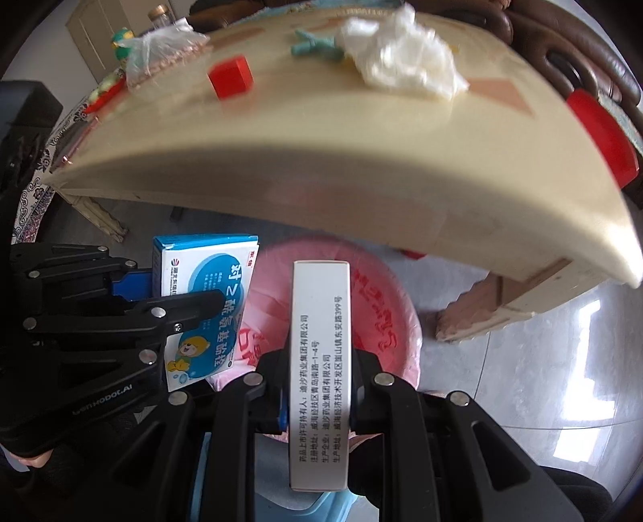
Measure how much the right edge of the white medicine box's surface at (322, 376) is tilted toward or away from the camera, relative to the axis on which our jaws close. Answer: 2° toward
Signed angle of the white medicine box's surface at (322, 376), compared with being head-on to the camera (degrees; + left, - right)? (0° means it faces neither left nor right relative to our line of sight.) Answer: 1
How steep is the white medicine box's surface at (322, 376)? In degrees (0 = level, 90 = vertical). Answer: 7°
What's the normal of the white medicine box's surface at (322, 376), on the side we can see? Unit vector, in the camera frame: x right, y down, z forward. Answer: x=-0.02, y=-0.35, z=-0.94
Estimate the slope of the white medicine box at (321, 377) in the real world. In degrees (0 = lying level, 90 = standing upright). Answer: 4°
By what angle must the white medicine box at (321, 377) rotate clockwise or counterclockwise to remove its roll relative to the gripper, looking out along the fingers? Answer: 0°
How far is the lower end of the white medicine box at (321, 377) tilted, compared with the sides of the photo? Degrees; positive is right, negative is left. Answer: 0
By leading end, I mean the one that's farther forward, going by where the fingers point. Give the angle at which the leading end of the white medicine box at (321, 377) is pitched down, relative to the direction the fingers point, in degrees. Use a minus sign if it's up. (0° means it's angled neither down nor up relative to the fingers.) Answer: -57
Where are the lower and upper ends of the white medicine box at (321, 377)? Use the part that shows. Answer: (321, 491) and (321, 259)
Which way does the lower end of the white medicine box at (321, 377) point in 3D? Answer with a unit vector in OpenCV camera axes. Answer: x=0.00, y=0.94, z=-0.35
